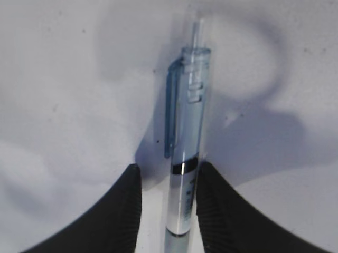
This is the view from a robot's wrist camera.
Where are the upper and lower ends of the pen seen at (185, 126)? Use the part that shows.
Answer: (192, 18) and (178, 237)
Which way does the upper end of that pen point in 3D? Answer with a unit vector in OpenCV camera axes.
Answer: [0.04, -0.92, -0.38]
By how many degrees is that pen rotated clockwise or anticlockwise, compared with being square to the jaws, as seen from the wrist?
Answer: 2° clockwise
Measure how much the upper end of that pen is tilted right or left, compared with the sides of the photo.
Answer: 4° right
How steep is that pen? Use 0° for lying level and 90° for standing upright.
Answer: 3°
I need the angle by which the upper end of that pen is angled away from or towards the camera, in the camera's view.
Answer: 27° towards
